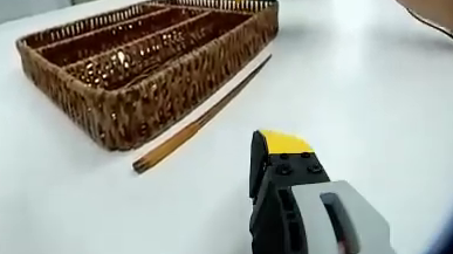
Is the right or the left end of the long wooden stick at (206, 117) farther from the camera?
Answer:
The right end
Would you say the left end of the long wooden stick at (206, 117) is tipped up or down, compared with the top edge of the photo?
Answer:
Down
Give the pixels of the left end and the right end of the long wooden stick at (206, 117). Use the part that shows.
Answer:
(134, 170) and (270, 56)
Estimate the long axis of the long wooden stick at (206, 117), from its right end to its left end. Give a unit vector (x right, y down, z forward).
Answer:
[-0.51, 0.51, -0.69]
